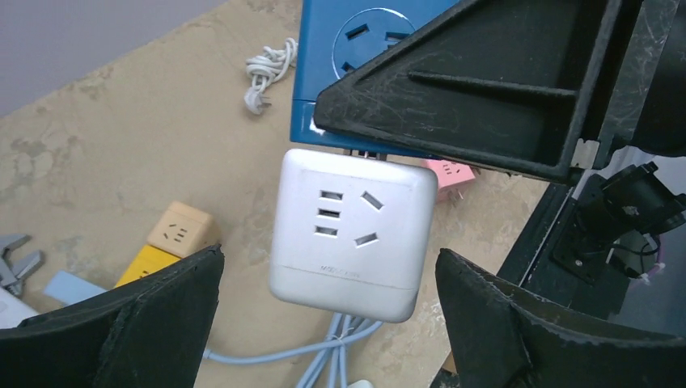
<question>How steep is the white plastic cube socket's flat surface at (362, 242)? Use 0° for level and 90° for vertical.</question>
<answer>35 degrees</answer>
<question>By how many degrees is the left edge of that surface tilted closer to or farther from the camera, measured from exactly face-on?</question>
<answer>6 degrees farther from the camera</answer>
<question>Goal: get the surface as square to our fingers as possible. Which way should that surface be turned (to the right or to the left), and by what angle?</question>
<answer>turn it 13 degrees to the right</answer>
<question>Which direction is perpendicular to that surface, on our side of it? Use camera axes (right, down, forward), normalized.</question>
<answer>(-0.16, 0.05, -0.99)</answer>
